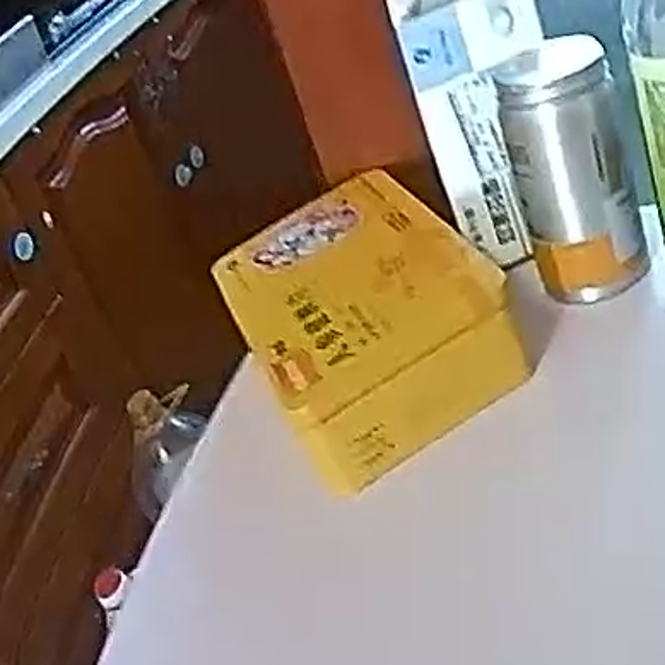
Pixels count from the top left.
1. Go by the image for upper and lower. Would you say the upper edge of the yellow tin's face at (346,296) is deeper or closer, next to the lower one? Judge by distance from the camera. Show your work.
Normal (right, down, forward): x=-0.40, y=-0.78, z=-0.48
Result: deeper
